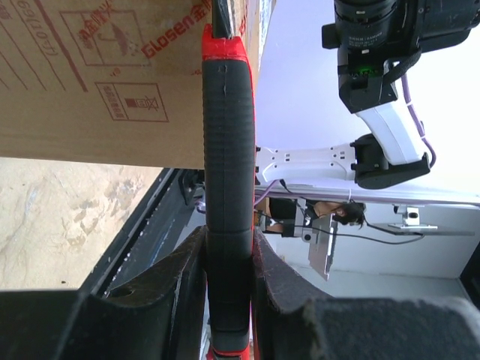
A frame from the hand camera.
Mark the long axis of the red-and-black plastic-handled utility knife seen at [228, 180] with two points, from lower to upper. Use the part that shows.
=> [233, 359] and [223, 0]
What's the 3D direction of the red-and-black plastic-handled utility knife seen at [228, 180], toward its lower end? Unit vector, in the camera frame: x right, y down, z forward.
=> x=0.02, y=0.96, z=0.28
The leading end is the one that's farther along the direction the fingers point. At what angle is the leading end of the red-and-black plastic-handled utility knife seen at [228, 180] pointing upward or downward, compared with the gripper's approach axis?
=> upward by 58 deg
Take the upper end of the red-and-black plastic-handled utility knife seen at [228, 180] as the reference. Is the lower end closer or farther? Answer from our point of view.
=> farther
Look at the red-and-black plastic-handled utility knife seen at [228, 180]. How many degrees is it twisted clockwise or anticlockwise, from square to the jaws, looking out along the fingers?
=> anticlockwise by 1 deg
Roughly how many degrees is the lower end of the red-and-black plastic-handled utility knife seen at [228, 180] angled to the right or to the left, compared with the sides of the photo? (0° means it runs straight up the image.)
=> to the right by 2 deg
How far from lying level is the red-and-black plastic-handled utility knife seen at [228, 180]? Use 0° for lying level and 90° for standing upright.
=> 2 deg
